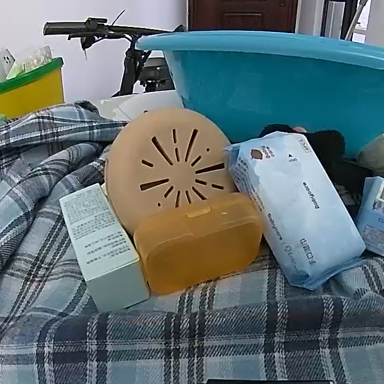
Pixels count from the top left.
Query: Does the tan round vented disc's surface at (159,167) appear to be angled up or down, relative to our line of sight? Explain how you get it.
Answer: Normal (right, down, forward): x=0.55, y=-0.10, z=-0.83
Result: Up
